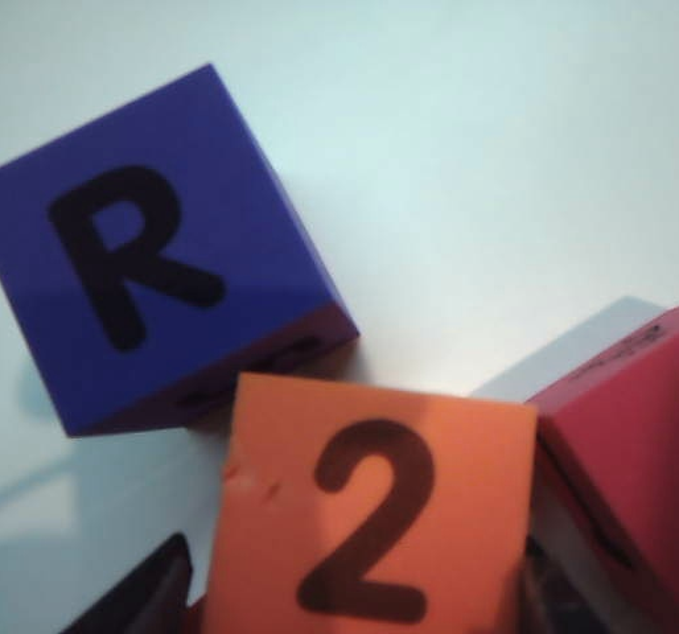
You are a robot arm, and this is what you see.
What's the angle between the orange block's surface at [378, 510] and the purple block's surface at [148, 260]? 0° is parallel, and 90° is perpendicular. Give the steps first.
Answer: Normal (right, down, forward): (-0.07, -0.16, -0.98)
Other normal: (-0.12, -0.13, -0.98)
Result: 3 deg.
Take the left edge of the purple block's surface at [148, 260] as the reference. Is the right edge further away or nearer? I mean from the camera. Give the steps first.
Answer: Normal (right, down, forward): (-0.12, -0.13, -0.98)
Result: Nearer.
